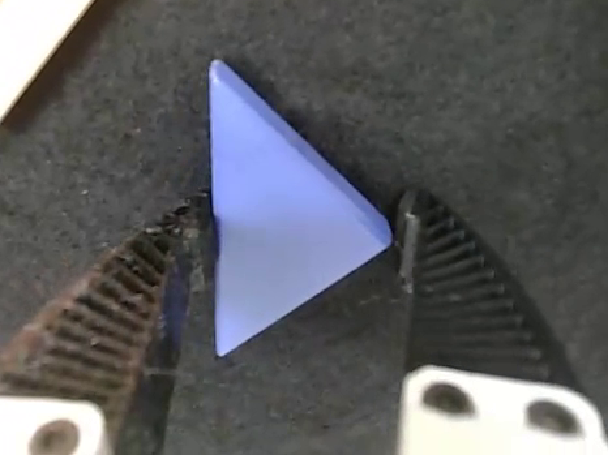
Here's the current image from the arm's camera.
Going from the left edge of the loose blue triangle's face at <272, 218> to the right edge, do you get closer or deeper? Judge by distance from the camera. Closer.
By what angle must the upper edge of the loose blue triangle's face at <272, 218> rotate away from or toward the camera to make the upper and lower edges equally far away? Turn it 35° away from the camera.
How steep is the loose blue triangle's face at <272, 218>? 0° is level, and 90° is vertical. 7°.
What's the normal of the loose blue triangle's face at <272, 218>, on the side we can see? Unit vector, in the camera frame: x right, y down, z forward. [-0.08, 0.59, -0.81]
